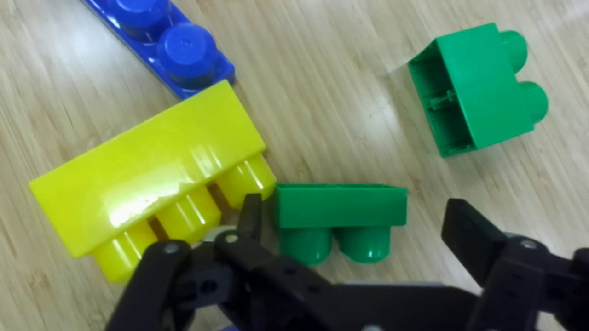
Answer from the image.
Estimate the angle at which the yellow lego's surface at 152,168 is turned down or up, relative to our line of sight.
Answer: Up by 3°.
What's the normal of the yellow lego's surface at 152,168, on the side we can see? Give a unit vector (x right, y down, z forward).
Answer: x=0.20, y=-0.06, z=-0.98
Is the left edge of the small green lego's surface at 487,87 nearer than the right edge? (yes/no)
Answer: Yes.
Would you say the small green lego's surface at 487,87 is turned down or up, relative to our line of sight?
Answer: Up.
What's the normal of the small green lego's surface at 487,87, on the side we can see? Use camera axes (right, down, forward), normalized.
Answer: x=0.15, y=-0.08, z=-0.99
